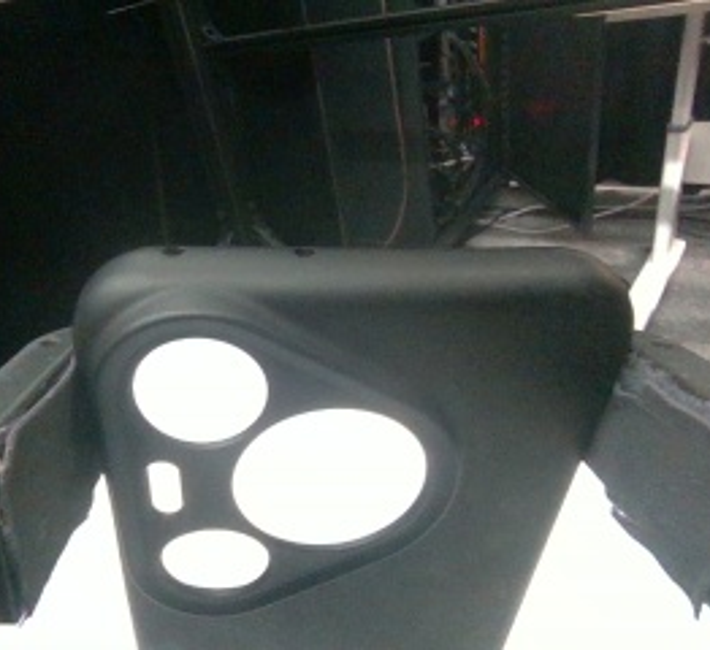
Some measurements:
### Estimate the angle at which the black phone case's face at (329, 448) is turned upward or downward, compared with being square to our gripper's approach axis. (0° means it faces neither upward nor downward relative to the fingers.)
4 degrees down

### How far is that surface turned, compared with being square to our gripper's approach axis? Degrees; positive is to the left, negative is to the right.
-3

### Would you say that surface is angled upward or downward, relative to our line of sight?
Down

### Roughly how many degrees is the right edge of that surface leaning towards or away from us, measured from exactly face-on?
9 degrees away

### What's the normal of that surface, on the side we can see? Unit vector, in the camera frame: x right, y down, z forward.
x=0.17, y=0.38, z=-0.91

